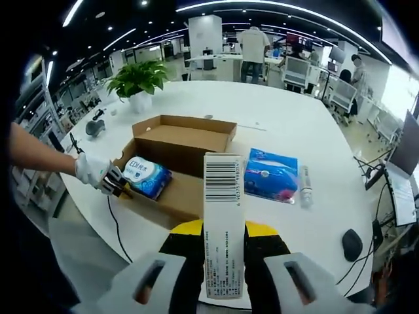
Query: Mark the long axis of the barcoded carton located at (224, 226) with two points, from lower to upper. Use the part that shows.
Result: (227, 298) and (221, 152)
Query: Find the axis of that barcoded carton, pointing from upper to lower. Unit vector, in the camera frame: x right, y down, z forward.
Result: x=0.01, y=0.93, z=-0.37
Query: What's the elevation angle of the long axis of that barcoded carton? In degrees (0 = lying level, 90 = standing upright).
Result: 22°
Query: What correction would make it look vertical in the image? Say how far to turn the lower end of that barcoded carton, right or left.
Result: Turn it left by 2°
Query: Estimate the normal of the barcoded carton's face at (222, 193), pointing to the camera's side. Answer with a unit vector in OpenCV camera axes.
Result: x=-0.05, y=-0.32, z=-0.95
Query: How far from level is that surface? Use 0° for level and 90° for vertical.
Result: 25°
